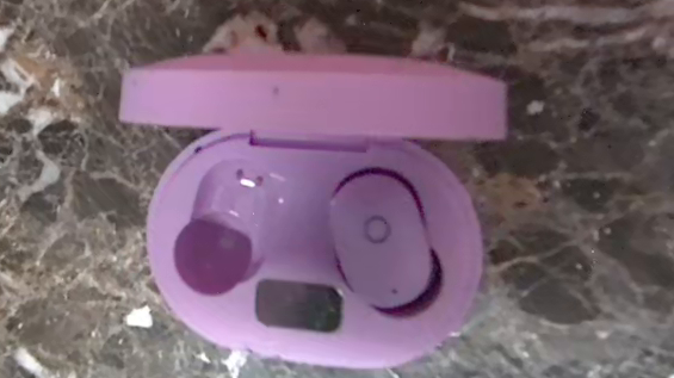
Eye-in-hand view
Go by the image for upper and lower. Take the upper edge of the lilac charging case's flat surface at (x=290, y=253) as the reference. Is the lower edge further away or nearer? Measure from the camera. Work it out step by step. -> Normal (right, down, forward): x=-0.09, y=0.08, z=-0.99
Result: Further away.
